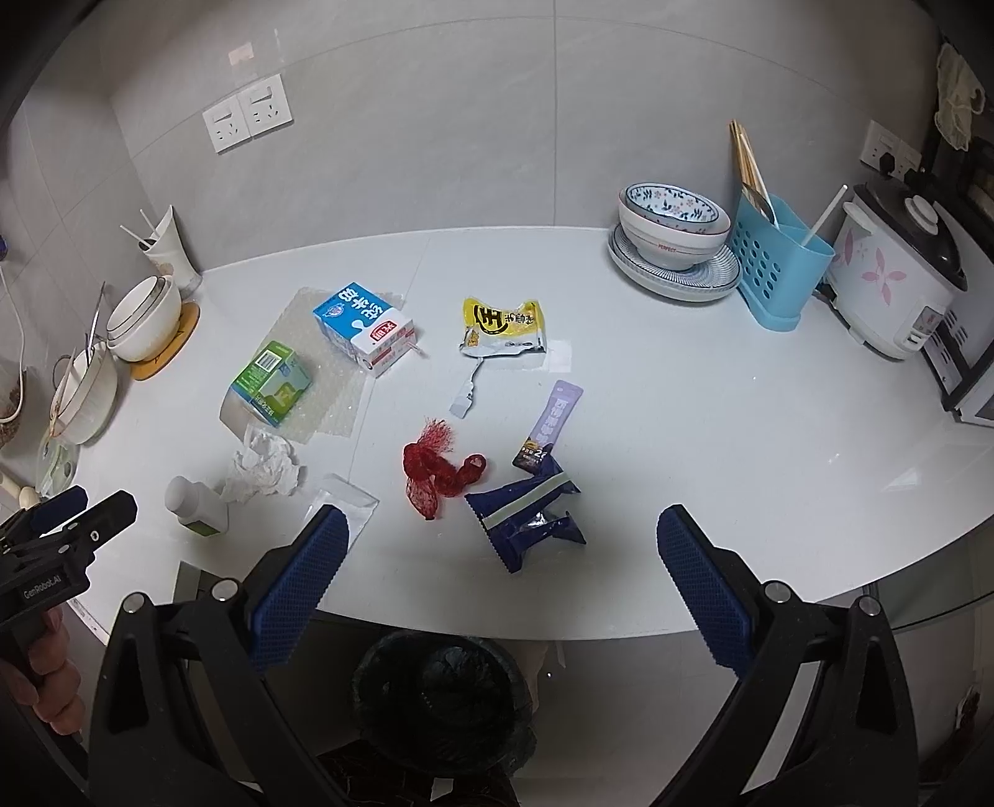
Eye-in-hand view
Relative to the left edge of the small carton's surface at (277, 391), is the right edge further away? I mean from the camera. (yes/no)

Yes.

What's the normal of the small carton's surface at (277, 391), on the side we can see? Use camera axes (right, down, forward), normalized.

[0.86, 0.33, -0.38]

